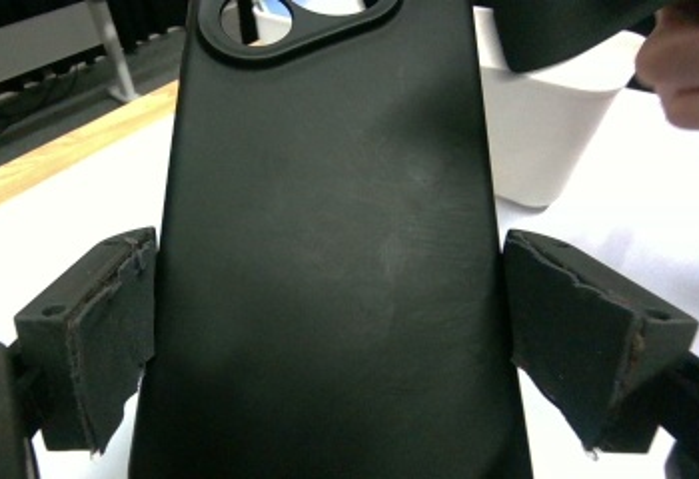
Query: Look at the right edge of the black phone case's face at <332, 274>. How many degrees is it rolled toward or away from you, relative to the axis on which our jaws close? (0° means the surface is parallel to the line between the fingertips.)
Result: Toward by 5 degrees.
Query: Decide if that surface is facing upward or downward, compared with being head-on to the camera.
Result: Up.
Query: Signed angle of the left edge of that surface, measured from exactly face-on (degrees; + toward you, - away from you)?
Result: 1
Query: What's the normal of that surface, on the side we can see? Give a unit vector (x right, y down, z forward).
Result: (0.05, -0.24, -0.97)
